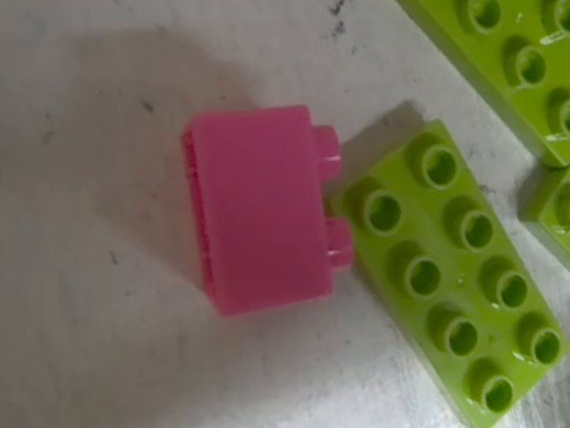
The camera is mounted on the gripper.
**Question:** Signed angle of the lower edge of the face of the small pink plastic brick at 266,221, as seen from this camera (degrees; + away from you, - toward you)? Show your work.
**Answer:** Normal (right, down, forward): [0.17, 0.04, -0.98]
Result: 3

